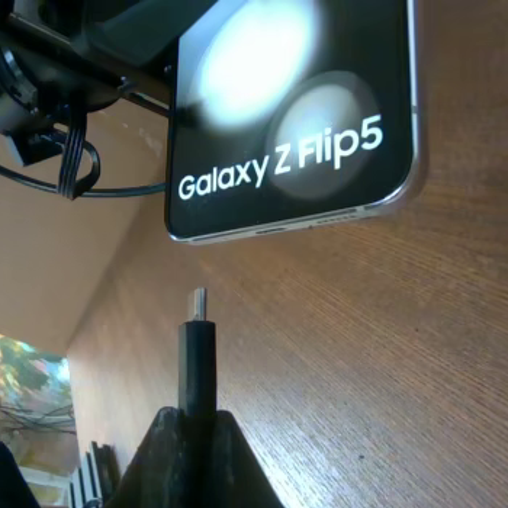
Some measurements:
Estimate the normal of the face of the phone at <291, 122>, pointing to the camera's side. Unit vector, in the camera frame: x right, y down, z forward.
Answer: x=-0.64, y=-0.13, z=-0.76
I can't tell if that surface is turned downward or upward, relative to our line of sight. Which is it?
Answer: Up.
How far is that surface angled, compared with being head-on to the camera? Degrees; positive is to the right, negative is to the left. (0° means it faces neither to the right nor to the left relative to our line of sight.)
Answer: -38
